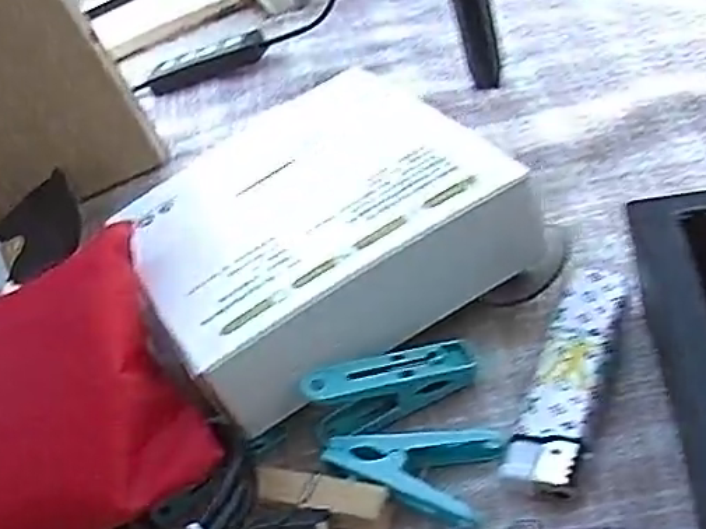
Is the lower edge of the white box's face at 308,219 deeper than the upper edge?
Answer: no
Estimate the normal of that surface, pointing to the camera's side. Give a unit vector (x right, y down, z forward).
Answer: x=-0.35, y=-0.71, z=-0.61
